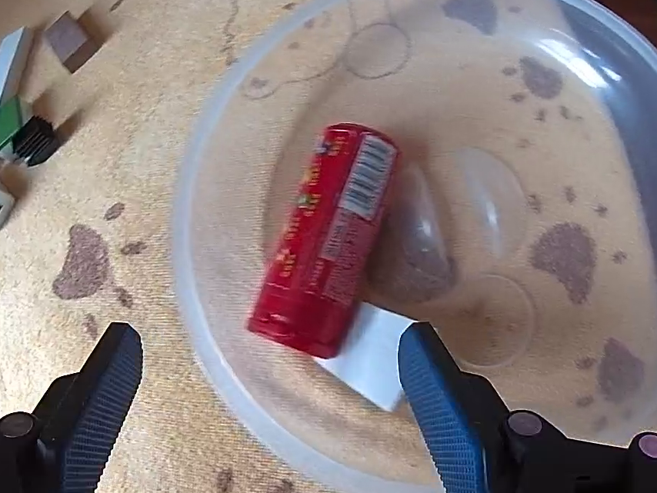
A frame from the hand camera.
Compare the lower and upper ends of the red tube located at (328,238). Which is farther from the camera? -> upper
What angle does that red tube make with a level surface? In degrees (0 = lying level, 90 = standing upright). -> 1 deg
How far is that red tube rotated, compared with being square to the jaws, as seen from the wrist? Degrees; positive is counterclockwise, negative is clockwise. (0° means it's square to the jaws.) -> -23
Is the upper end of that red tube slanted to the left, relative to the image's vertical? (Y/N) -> N
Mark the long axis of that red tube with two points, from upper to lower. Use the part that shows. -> (366,126) and (288,348)
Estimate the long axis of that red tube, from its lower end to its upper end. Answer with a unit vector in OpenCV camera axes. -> [0.33, -0.93, 0.18]
